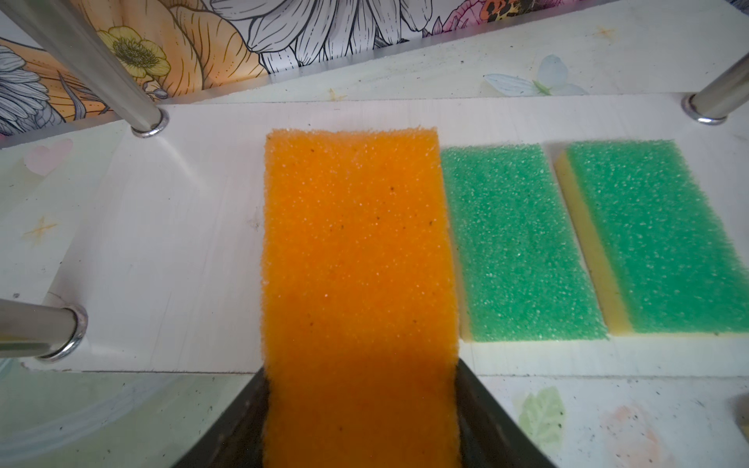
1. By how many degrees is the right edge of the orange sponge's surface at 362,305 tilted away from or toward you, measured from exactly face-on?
away by 3 degrees
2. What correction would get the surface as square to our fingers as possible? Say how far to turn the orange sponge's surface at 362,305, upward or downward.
turn it down by 41 degrees
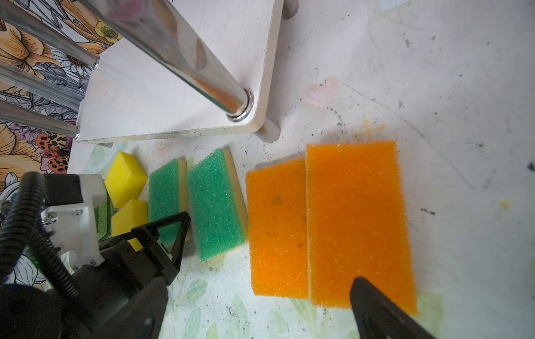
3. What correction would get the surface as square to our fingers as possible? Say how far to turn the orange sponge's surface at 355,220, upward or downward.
turn it down by 40 degrees
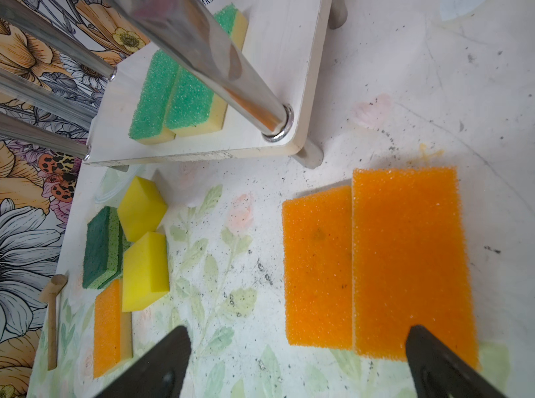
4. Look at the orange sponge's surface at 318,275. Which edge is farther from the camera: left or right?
left
